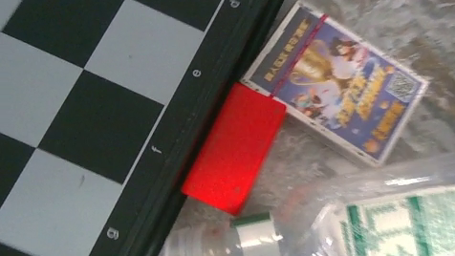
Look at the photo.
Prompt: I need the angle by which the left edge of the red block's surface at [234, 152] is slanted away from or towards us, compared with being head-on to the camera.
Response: away from us by 3 degrees

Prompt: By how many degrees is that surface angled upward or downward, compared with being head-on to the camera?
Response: upward by 9 degrees

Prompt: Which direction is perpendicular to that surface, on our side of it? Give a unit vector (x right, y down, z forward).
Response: x=-0.06, y=-0.21, z=-0.98

